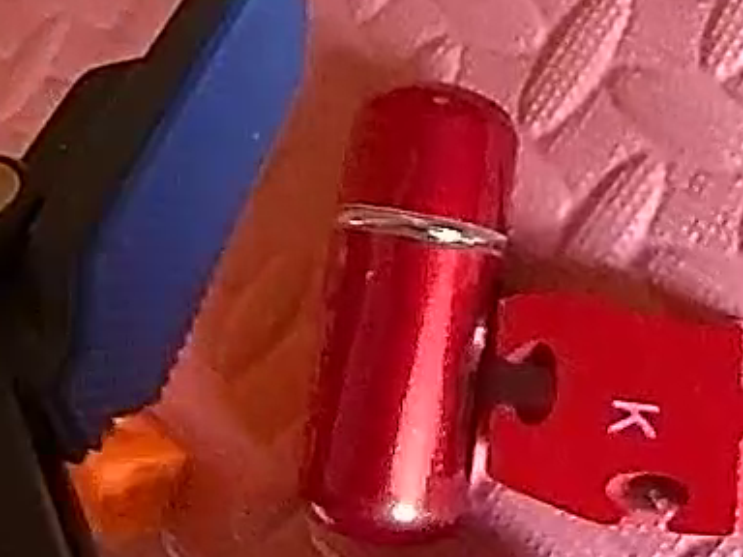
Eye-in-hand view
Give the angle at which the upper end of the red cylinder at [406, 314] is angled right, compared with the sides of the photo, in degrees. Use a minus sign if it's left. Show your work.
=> Ends: upper [441, 84]; lower [377, 541]
Result: 8
